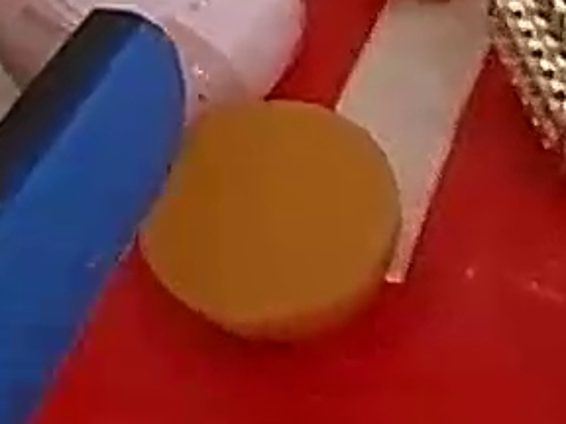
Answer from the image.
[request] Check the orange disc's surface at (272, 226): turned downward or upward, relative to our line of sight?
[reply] Up
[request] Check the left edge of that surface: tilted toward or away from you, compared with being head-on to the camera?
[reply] Away
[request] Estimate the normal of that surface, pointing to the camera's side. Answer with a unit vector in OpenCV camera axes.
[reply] (-0.22, -0.49, -0.84)
